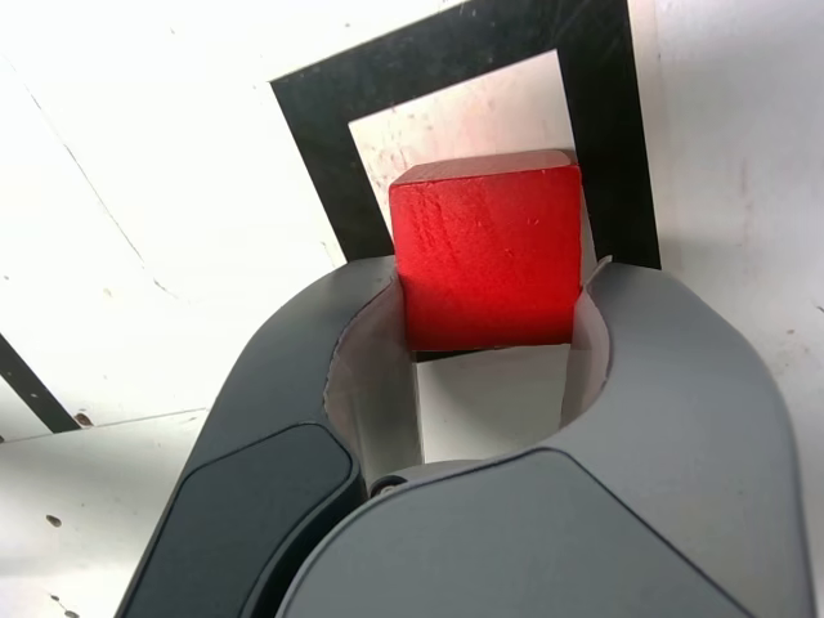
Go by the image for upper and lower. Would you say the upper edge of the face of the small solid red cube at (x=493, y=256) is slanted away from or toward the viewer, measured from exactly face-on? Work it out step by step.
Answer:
Normal (right, down, forward): (-0.15, 0.29, -0.95)
Result: toward the viewer
